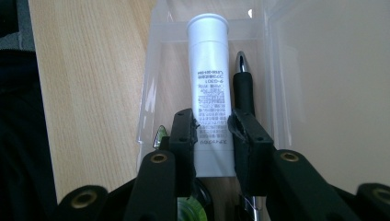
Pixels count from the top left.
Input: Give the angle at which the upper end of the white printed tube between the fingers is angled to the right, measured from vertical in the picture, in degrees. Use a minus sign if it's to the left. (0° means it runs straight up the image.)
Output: -3
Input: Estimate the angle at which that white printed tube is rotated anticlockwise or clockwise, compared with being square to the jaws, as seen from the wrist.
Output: 3° anticlockwise.
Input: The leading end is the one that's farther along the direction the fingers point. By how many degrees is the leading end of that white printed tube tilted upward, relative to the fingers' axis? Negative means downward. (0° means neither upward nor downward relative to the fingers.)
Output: 66
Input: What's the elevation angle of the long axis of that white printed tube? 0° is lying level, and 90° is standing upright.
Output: 9°.
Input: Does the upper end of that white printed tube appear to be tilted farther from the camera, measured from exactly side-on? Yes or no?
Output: Yes.
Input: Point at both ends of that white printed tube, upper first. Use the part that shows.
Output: (206, 13) and (214, 176)
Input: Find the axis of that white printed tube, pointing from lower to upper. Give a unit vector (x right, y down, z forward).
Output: (-0.04, -0.99, 0.11)
